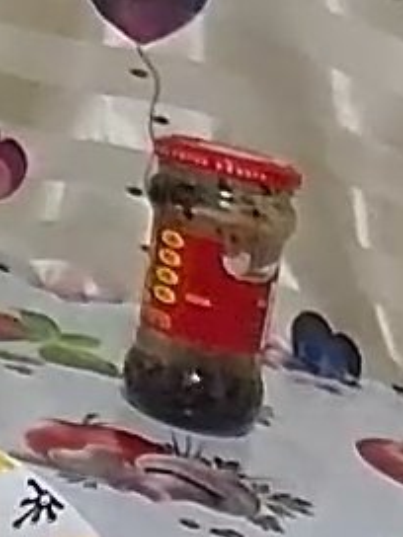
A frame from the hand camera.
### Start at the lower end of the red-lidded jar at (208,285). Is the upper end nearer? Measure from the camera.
Yes

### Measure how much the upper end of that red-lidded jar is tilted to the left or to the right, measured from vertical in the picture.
Right by 7°

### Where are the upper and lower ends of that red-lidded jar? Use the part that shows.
(225,144) and (188,427)

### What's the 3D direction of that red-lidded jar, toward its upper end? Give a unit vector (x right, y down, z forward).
x=0.17, y=-0.96, z=-0.20

